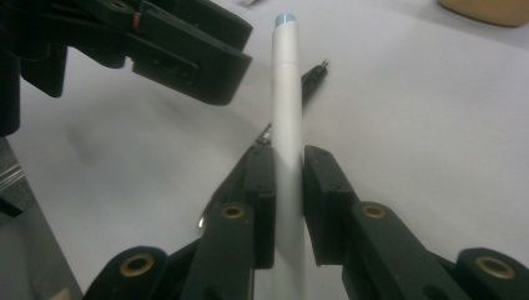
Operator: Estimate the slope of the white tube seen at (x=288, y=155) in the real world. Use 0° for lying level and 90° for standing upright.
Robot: 24 degrees
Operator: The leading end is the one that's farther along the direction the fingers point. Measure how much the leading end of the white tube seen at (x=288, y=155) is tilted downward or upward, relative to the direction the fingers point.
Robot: Up by 59 degrees
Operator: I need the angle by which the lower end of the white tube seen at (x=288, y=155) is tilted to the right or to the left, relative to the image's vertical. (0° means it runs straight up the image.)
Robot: Right by 1 degree
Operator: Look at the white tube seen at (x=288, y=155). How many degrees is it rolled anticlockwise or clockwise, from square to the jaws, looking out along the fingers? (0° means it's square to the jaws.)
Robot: Anticlockwise by 1 degree
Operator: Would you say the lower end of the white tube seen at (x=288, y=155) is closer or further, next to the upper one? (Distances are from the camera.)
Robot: Closer
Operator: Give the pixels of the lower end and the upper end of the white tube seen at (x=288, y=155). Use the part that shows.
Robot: (x=291, y=299) and (x=284, y=14)
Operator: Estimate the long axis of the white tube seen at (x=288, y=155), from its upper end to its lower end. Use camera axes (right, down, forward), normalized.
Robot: (0.00, 0.97, -0.22)
